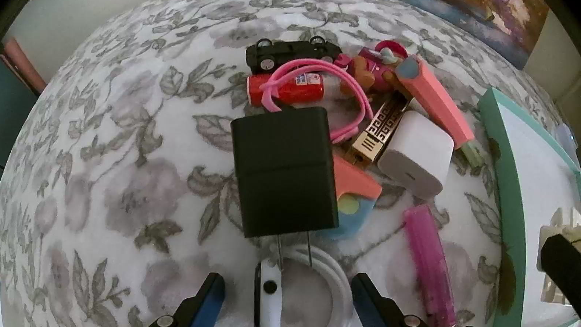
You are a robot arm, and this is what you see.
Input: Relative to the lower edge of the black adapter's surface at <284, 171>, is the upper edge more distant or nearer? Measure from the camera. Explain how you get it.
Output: Normal (right, down, forward): [-0.07, -0.22, -0.97]
Result: More distant
